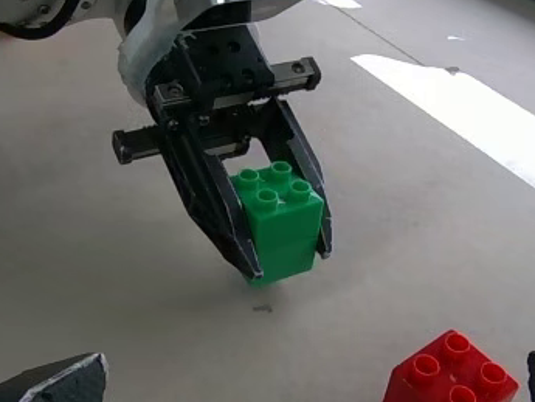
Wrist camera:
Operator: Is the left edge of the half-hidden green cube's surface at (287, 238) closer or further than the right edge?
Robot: Closer.
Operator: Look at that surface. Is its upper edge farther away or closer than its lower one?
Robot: Closer.
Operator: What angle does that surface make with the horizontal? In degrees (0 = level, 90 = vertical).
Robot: 87 deg.
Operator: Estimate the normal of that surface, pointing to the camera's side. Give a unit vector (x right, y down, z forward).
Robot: (0.42, 0.54, -0.73)
